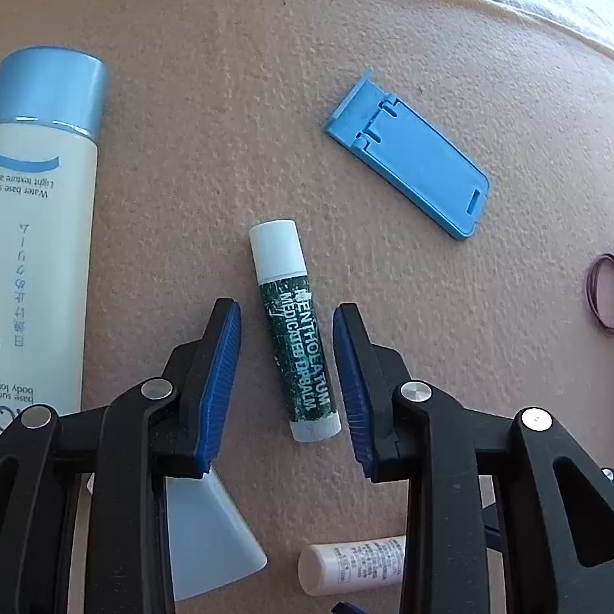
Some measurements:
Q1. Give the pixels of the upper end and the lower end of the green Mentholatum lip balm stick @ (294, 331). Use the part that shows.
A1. (269, 221) and (321, 440)

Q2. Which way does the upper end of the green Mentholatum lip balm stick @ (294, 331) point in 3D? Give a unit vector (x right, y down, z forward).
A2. x=-0.23, y=-0.97, z=0.00

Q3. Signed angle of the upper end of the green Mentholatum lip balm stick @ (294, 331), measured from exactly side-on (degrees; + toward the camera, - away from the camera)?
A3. 3

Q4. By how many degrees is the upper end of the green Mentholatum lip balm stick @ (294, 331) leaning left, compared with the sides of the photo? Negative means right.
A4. 13

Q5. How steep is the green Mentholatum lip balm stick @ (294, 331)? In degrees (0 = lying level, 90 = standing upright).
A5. 0°

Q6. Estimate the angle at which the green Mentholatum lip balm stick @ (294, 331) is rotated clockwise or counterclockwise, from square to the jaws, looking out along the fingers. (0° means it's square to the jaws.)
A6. 15° counterclockwise

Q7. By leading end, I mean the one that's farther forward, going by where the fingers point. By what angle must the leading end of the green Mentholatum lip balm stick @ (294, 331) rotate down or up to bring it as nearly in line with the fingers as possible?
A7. Turn it 60° down

